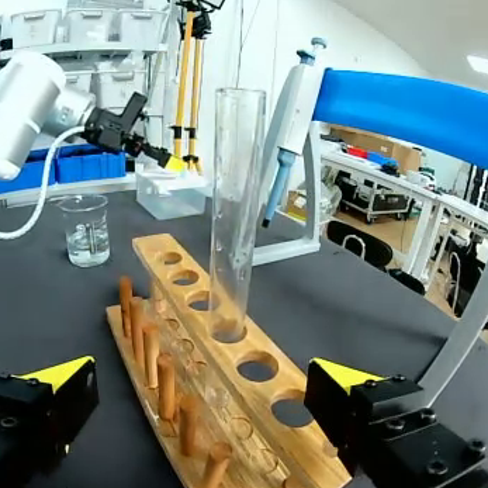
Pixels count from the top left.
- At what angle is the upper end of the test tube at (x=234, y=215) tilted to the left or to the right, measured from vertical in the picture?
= right by 4°
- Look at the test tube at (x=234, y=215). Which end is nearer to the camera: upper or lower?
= upper
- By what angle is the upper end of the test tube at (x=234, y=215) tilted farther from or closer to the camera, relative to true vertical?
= farther by 1°
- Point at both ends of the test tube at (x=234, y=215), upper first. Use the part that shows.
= (x=241, y=89) and (x=224, y=341)
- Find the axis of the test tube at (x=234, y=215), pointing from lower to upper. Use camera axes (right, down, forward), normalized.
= x=0.08, y=-0.90, z=-0.42
